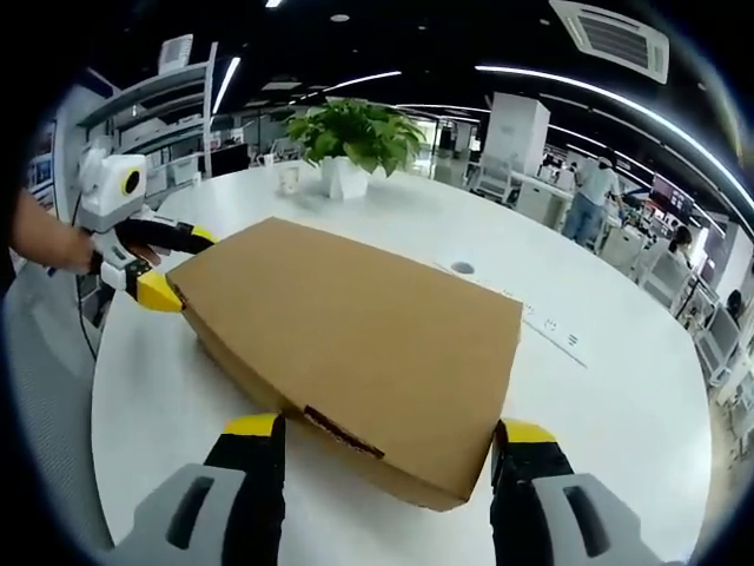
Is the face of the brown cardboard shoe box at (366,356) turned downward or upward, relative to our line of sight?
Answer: Upward.
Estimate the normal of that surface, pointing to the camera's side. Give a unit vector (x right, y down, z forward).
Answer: (0.05, -0.81, -0.58)
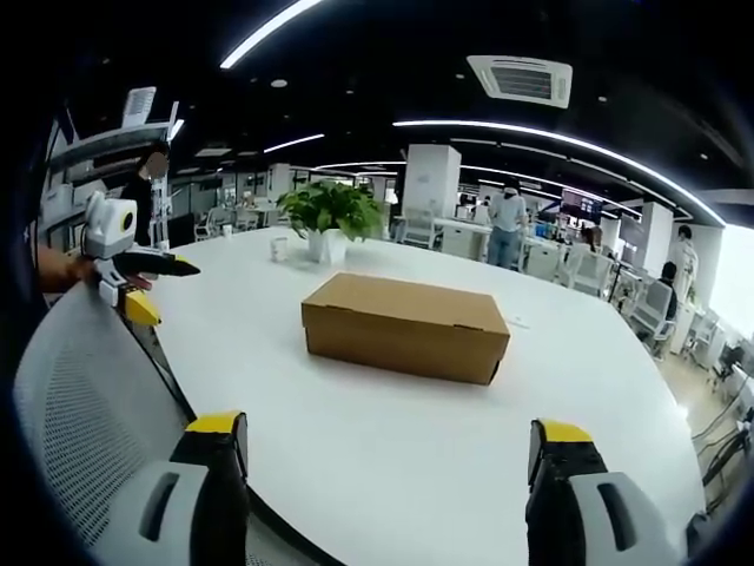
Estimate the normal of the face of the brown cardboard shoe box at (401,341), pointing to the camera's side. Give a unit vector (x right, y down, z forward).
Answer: (-0.24, 0.32, -0.92)
